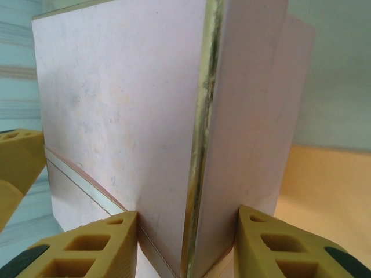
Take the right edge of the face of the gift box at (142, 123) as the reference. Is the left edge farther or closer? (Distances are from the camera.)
farther
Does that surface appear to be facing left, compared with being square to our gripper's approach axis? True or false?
true
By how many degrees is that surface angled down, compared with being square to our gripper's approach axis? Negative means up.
-14
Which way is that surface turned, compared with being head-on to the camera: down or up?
down
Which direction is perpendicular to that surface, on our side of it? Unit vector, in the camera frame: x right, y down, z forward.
[-0.69, 0.16, -0.70]
